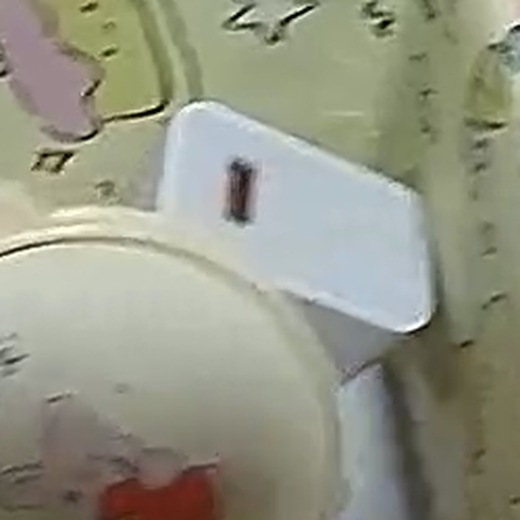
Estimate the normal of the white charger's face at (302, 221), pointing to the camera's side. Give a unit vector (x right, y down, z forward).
[0.48, -0.44, -0.76]
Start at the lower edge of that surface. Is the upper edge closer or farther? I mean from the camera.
farther
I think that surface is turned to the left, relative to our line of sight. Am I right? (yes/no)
no
